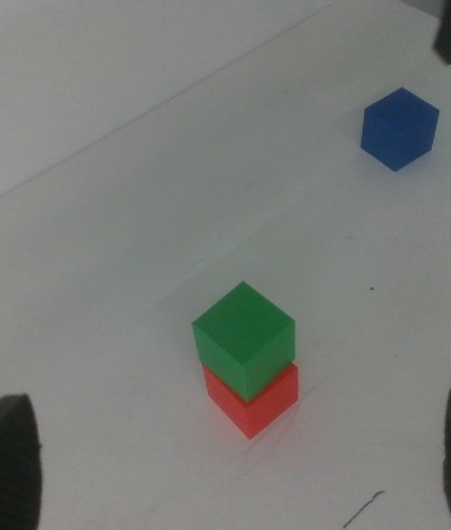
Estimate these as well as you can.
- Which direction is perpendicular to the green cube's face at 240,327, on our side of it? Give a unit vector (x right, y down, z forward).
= x=-0.03, y=-0.57, z=-0.82
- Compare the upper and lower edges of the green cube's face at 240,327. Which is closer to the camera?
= Lower
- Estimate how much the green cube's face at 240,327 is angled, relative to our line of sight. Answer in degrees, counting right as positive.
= -1
